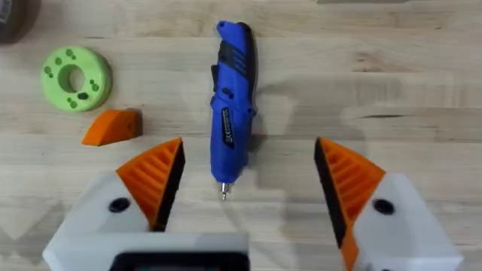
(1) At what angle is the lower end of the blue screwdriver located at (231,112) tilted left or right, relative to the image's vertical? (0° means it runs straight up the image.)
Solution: left by 5°
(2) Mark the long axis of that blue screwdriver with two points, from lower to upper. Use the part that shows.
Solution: (223,199) and (239,22)
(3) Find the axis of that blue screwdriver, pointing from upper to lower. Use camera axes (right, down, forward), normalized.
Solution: [-0.09, 1.00, 0.04]
